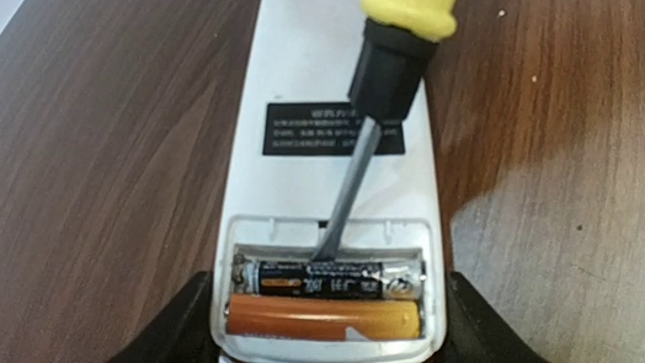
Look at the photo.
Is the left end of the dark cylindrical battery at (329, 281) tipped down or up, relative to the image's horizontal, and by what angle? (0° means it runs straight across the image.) 2 degrees up.
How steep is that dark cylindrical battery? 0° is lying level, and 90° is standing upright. 23 degrees.
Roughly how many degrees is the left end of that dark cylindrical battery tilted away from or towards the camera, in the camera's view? 0 degrees.
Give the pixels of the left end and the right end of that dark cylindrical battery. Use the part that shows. (236, 273) and (424, 281)
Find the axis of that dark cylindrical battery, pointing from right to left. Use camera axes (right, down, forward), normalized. x=-1.00, y=-0.04, z=0.02
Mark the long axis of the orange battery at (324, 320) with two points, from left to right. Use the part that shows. (228, 312) and (420, 320)
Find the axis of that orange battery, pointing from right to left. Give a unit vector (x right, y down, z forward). x=-1.00, y=-0.05, z=-0.03
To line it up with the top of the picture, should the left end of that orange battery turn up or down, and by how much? Turn it 2 degrees down.
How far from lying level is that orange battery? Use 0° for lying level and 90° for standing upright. 26 degrees.
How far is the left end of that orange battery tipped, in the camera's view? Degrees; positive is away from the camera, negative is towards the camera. -3
